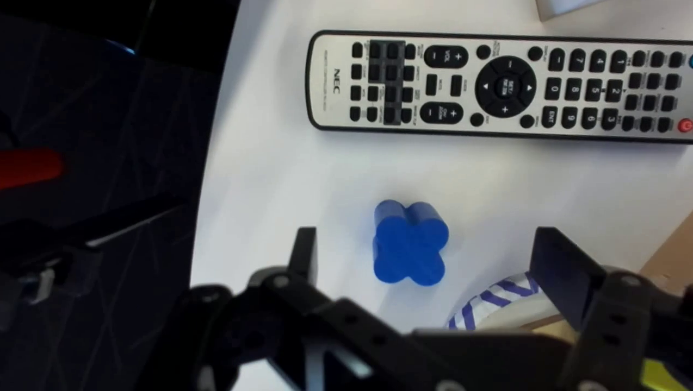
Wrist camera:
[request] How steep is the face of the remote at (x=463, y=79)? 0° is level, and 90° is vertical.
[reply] 0 deg
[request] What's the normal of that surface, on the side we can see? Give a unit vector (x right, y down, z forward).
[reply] x=-0.04, y=0.19, z=-0.98
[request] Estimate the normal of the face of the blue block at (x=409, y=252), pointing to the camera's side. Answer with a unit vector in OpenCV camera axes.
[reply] x=-0.04, y=0.15, z=-0.99
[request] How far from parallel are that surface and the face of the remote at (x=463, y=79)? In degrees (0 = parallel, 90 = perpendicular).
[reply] 2 deg
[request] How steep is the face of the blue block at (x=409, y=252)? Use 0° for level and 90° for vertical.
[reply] 3 deg
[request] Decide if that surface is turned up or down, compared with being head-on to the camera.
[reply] Down
